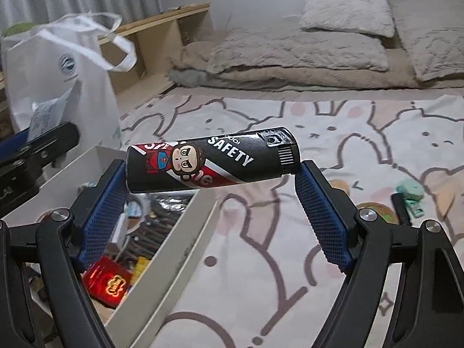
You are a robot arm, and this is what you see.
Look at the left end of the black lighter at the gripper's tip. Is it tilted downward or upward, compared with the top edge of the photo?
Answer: down
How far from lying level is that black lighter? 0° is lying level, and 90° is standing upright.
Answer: 5°
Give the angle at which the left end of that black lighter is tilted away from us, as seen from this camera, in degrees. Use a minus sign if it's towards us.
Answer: -1
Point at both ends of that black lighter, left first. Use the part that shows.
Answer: (125, 173) and (298, 146)
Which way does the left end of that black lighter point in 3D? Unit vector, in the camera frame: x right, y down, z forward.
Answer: (-0.98, 0.17, -0.08)
